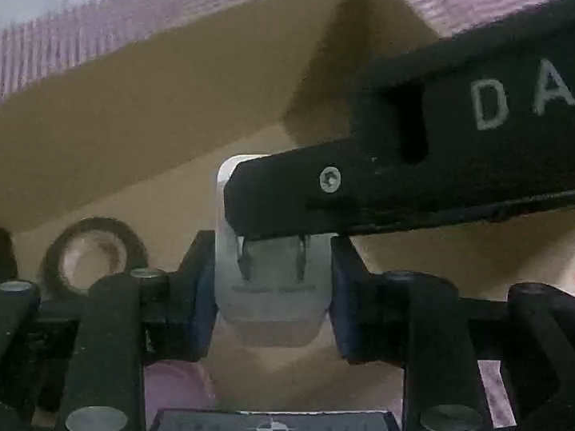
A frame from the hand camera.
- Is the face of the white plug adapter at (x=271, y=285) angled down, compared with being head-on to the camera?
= yes
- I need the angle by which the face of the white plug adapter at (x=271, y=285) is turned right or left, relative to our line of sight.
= 5° left
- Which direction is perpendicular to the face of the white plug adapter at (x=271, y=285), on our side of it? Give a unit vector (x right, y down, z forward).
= (-0.07, 0.09, -0.99)
